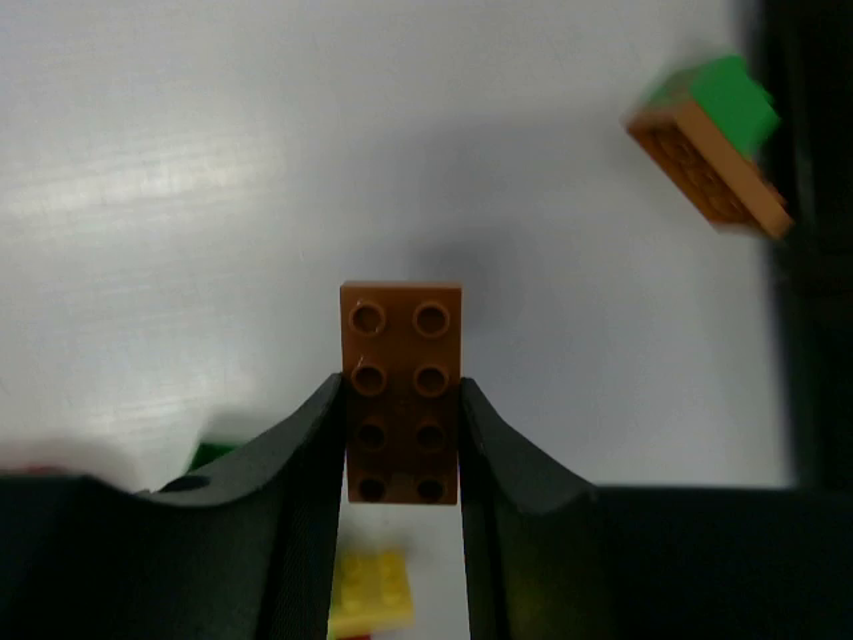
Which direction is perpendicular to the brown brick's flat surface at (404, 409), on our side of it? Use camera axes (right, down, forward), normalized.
[-0.05, 0.20, -0.98]
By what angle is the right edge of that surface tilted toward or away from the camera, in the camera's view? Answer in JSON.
{"direction": "toward", "degrees": 6}
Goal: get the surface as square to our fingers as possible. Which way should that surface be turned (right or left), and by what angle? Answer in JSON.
{"turn": "right", "degrees": 3}
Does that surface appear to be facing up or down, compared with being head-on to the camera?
Down
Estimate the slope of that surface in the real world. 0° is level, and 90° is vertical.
14 degrees
